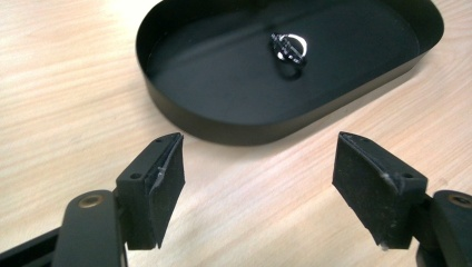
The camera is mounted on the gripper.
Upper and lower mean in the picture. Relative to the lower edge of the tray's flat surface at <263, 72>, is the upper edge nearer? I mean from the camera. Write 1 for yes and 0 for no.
0
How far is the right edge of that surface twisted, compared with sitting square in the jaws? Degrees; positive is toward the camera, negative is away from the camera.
-6
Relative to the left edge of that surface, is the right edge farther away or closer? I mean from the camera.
Farther away
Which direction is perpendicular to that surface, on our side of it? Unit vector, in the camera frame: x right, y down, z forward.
x=0.11, y=-0.49, z=-0.87
